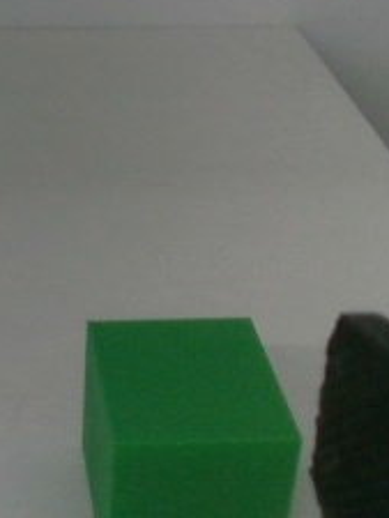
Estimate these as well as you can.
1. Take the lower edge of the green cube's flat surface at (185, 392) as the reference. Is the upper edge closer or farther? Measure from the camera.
Farther
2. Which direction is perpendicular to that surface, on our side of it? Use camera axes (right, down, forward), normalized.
x=0.08, y=-0.81, z=-0.58
